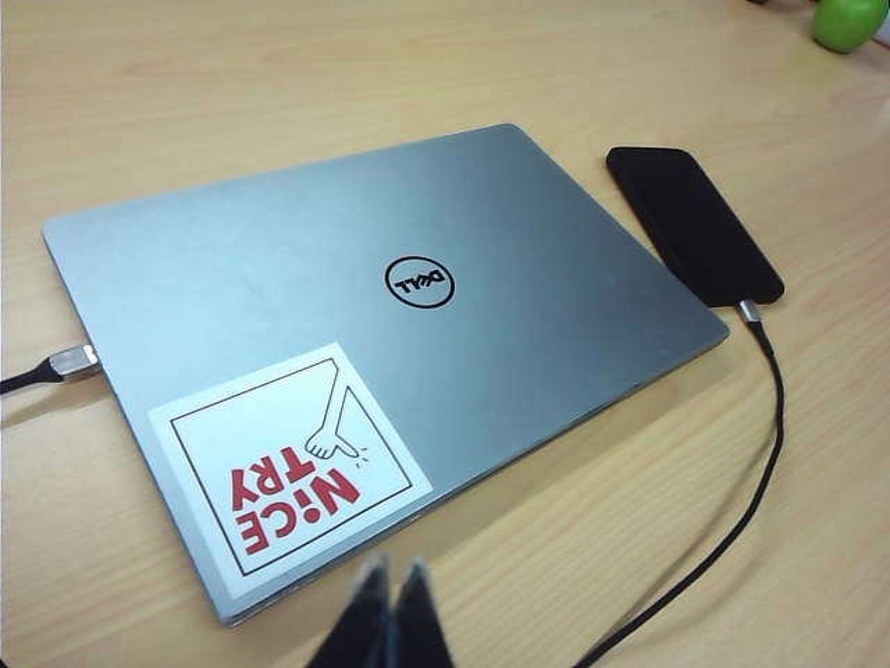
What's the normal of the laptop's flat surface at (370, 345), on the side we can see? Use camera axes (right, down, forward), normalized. x=0.21, y=-0.62, z=-0.75
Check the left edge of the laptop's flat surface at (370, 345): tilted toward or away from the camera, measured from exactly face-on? toward the camera
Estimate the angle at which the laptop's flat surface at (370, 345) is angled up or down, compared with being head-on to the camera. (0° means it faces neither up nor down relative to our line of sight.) up by 38°
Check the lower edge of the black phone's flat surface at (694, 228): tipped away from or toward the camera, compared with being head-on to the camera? toward the camera
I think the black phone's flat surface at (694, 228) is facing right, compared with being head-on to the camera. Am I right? yes
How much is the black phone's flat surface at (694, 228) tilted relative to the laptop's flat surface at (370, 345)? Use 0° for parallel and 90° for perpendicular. 1°
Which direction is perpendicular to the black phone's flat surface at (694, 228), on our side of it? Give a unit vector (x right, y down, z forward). x=0.20, y=-0.62, z=-0.76
